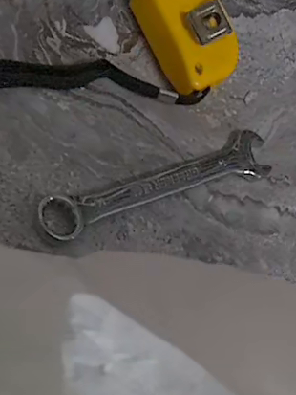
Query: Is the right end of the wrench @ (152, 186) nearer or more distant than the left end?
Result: more distant
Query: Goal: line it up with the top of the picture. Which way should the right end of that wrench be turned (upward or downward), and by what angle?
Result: turn it down by 19 deg
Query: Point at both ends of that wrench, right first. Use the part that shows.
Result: (266, 148) and (39, 224)
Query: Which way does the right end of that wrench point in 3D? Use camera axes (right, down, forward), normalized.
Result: x=0.72, y=-0.23, z=0.65
